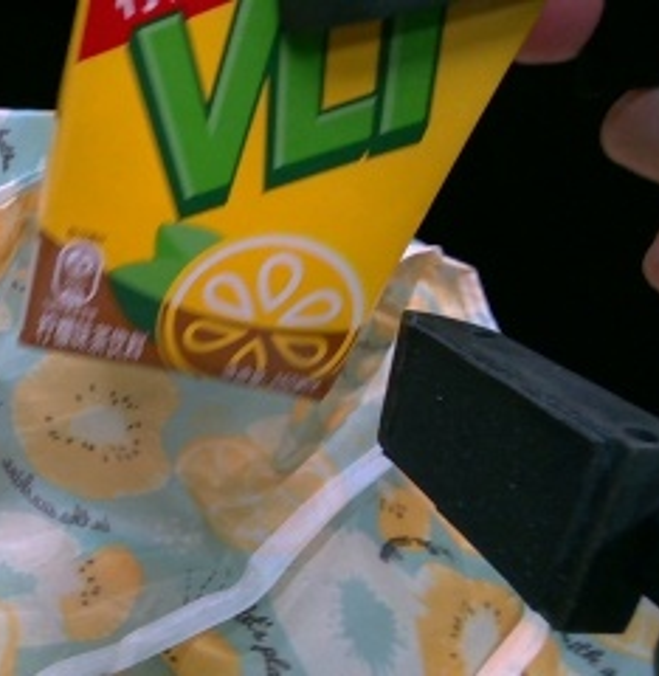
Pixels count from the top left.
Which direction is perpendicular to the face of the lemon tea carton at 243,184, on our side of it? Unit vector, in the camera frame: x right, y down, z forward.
x=0.29, y=0.50, z=-0.82

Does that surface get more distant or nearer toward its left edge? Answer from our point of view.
nearer

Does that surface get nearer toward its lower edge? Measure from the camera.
no

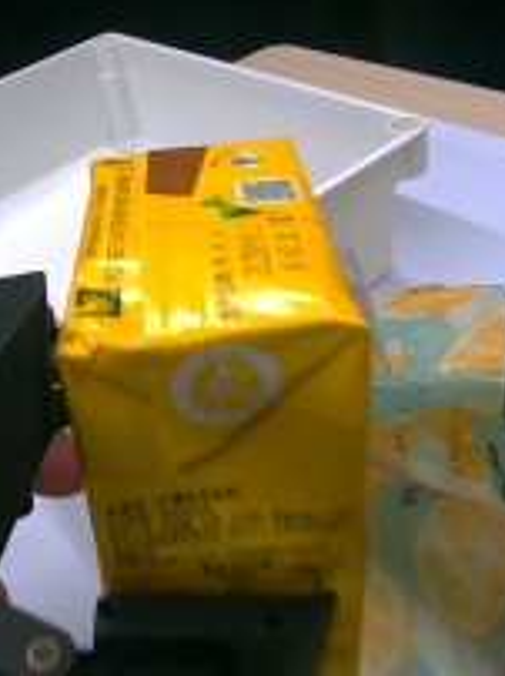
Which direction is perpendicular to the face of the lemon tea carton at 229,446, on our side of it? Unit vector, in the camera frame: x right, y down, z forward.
x=0.08, y=0.48, z=-0.87

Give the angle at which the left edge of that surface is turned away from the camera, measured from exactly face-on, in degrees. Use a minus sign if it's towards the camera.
-3

